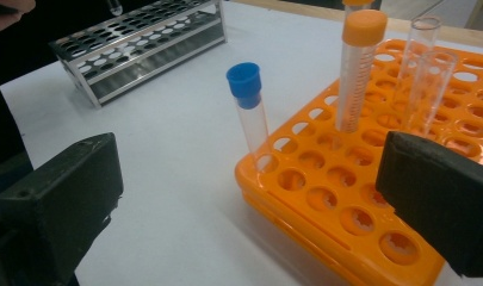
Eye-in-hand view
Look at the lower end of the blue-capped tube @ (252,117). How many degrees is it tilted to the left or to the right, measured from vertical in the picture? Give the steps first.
Ends: lower (265,170); upper (240,63)
Result: 13° to the right
